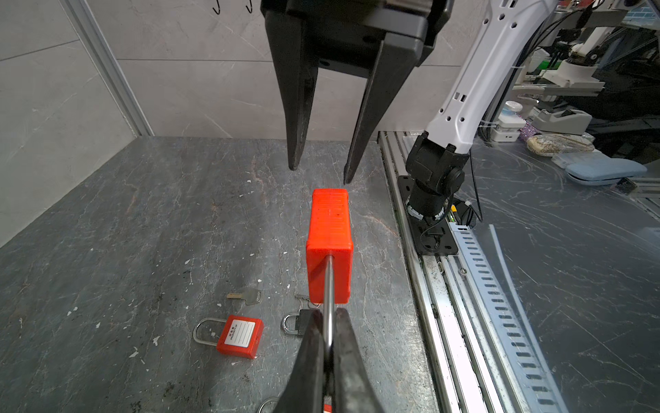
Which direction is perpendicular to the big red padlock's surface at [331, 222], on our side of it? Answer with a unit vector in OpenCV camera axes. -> (-0.03, -0.81, -0.59)
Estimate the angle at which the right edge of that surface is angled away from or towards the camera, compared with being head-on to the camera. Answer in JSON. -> {"direction": "towards", "degrees": 2}
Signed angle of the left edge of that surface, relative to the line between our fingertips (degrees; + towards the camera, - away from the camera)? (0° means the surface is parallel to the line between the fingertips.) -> -2
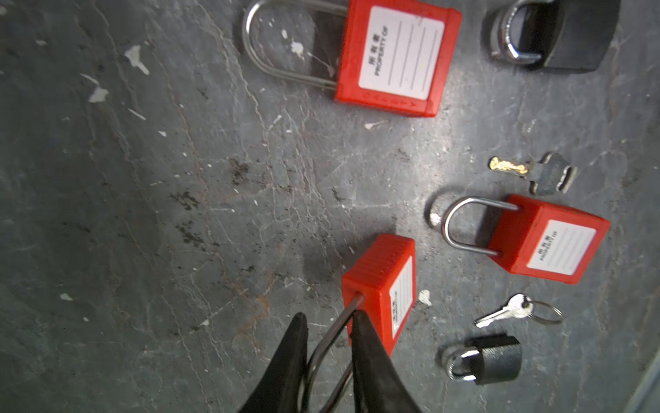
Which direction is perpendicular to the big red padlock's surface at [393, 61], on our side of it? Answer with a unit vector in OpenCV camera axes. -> (0.07, 0.33, -0.94)
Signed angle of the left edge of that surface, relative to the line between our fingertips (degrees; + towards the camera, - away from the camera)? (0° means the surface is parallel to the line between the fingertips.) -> 3
